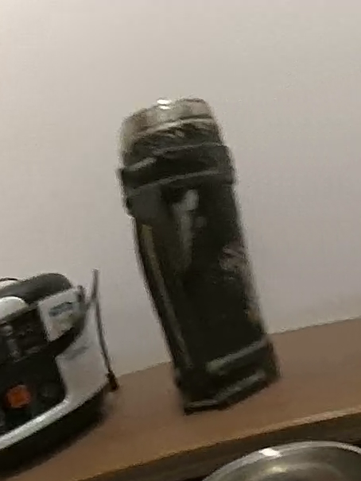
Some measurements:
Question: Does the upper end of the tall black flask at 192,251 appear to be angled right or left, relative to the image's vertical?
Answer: left

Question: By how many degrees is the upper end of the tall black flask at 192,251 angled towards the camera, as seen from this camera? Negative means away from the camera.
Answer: -2

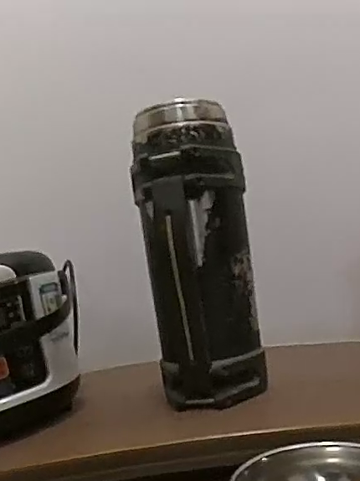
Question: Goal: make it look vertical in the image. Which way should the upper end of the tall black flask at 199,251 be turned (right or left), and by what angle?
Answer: turn it right by 5 degrees

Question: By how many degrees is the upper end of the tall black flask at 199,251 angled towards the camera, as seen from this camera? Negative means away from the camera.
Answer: -3

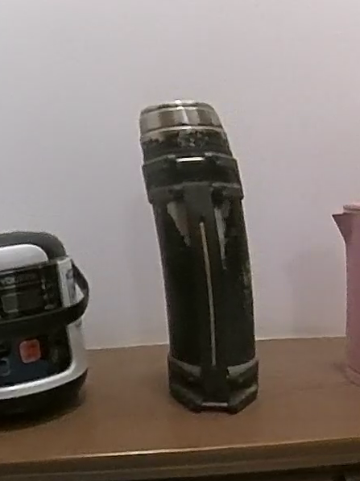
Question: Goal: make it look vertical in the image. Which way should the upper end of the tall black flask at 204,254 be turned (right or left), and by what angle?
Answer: turn it right by 8 degrees

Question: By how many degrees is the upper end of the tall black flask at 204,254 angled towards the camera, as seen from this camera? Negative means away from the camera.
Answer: 2

